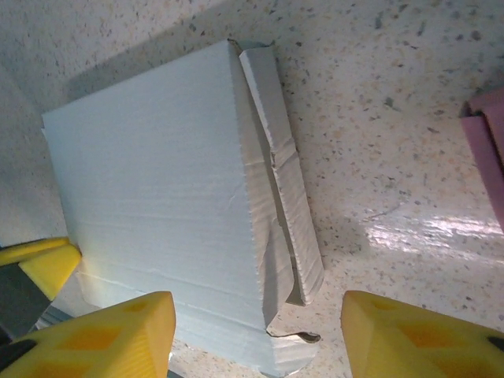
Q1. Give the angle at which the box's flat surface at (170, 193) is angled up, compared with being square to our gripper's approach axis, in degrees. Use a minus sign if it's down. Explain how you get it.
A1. Normal (right, down, forward): x=-0.57, y=0.21, z=-0.79
Fingers: x=0.01, y=-0.43, z=0.90
Result: 11

